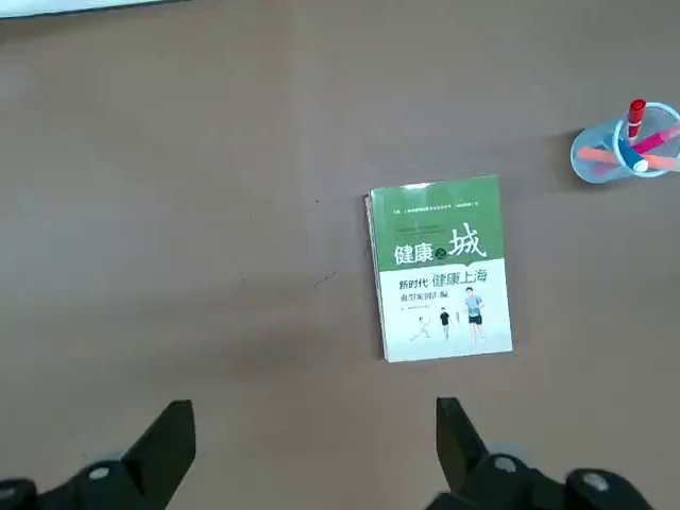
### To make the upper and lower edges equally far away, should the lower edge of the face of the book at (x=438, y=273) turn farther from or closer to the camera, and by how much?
Turn it closer to the camera by 6°.

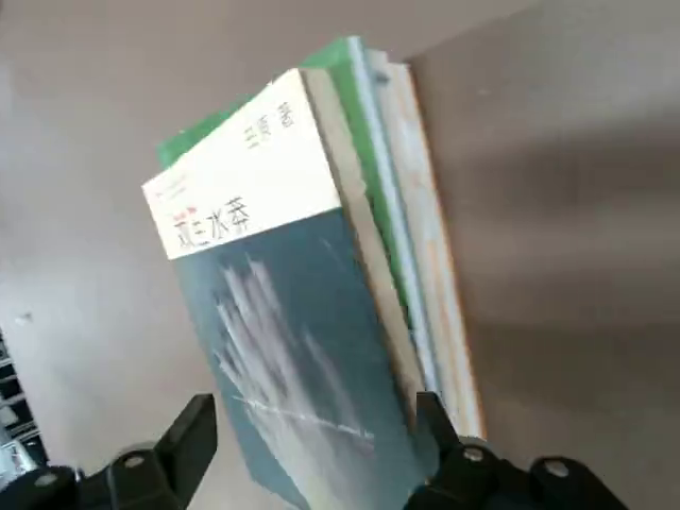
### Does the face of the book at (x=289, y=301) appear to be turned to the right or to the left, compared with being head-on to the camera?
Left.

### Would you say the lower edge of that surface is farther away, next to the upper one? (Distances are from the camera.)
Yes.

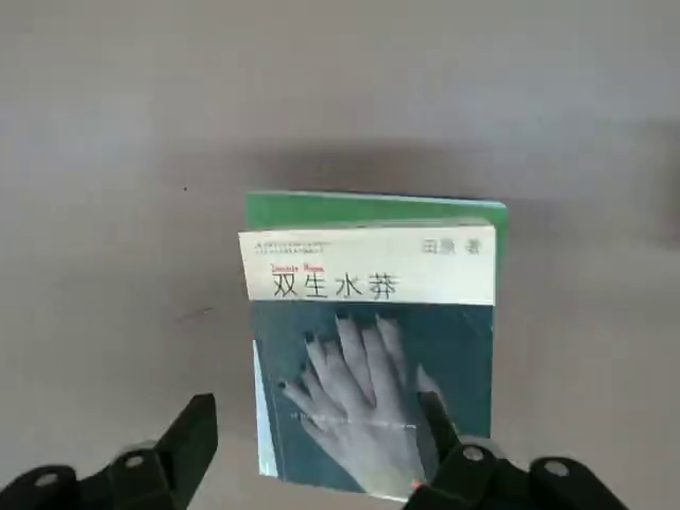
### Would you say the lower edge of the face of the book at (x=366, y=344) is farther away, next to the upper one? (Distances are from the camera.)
Yes.

